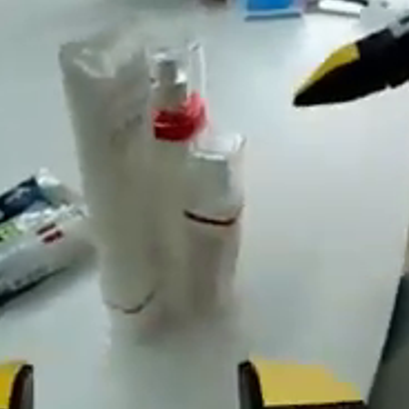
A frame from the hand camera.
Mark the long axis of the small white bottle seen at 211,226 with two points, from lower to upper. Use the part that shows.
204,317 and 215,135

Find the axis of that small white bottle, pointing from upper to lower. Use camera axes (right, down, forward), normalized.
x=-0.04, y=0.84, z=0.55

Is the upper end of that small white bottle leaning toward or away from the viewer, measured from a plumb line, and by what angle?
4 degrees away

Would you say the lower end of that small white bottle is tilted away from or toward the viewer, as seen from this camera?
away

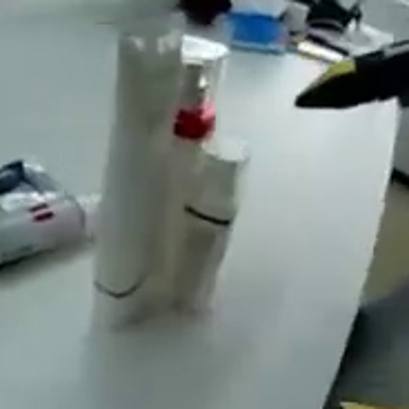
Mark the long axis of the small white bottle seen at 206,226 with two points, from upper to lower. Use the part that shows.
227,142 and 182,309

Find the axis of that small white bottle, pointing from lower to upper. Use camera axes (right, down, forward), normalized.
x=0.22, y=-0.84, z=-0.49

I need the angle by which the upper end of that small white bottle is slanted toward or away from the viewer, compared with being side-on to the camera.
33 degrees toward

